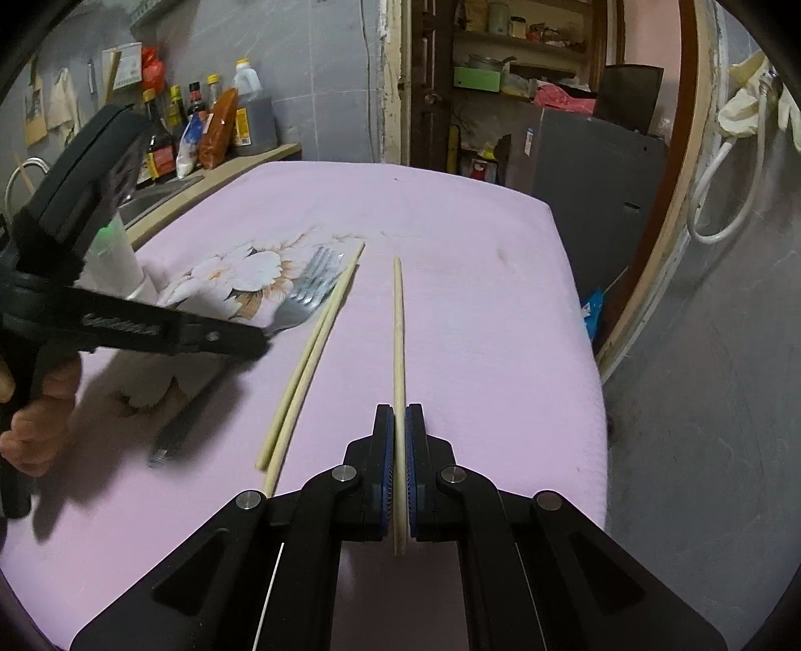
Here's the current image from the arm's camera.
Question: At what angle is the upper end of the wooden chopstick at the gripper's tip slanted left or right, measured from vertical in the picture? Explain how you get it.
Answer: Ends: upper (398, 257); lower (400, 555)
Result: 0 degrees

